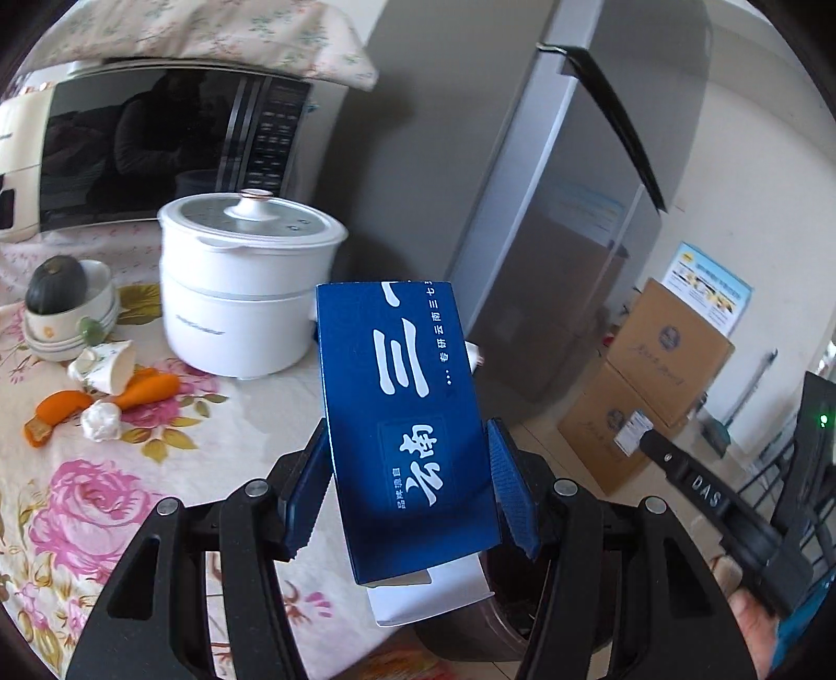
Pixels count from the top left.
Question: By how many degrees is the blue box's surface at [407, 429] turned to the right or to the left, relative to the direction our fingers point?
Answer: To the right by 16 degrees

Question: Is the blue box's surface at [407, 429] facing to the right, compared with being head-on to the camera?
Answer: Yes

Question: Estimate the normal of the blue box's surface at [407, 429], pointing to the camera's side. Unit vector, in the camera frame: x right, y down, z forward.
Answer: x=0.26, y=-0.34, z=-0.90

